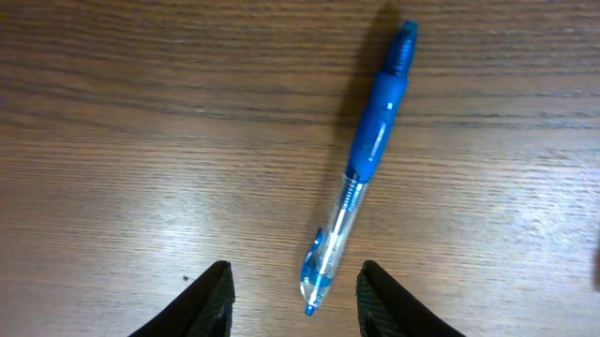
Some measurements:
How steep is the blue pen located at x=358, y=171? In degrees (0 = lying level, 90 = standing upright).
2°

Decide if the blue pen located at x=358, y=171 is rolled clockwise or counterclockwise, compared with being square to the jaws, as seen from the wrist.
CW

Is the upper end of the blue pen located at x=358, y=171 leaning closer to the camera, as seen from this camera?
yes

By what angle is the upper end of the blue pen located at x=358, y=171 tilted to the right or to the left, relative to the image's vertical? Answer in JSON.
{"direction": "right", "degrees": 21}

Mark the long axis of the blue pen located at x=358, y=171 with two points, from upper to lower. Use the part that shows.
x=414, y=22 and x=303, y=313

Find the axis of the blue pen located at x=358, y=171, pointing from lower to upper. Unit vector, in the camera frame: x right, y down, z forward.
x=0.23, y=-0.84, z=-0.49

